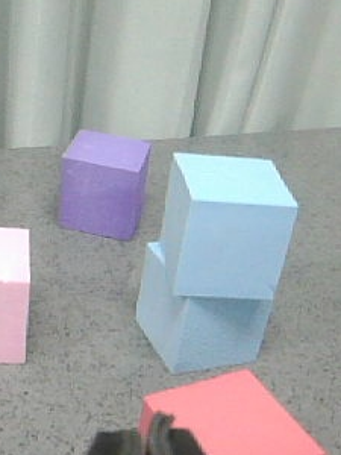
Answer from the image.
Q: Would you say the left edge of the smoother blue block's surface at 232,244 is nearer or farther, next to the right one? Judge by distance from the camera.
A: nearer
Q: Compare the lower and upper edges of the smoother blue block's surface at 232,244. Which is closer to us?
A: upper
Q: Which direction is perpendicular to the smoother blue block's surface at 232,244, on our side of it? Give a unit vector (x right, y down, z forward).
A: [0.15, 0.50, -0.85]
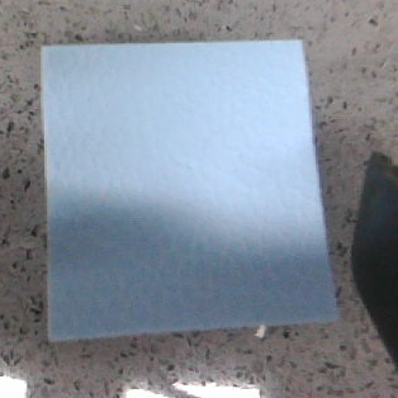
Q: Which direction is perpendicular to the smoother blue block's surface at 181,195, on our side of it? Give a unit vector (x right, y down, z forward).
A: [0.19, -0.07, -0.98]
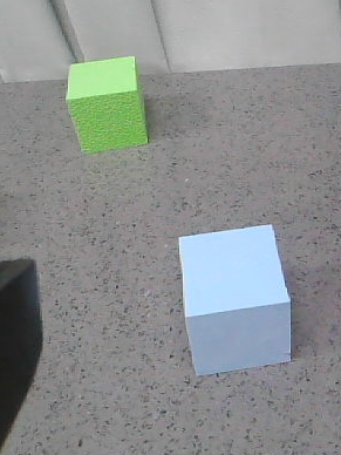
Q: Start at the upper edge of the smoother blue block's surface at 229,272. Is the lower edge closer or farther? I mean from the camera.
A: closer
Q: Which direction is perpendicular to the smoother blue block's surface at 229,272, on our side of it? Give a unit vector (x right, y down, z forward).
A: [-0.14, -0.69, -0.71]
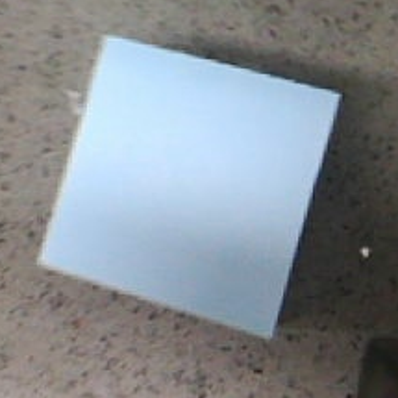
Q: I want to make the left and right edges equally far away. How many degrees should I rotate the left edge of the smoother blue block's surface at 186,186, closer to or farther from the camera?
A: turn it closer to the camera by 5°
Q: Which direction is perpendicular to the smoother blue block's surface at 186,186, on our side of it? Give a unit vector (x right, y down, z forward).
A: [-0.07, -0.07, -0.99]
